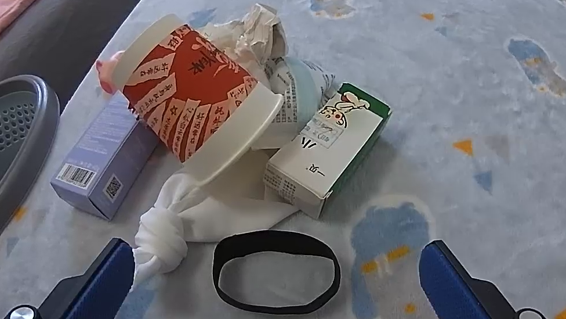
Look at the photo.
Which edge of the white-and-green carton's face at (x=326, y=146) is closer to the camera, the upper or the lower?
The lower edge

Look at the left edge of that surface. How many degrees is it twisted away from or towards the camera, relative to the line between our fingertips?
0°

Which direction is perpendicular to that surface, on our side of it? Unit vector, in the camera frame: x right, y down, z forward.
[0.02, -0.56, -0.83]

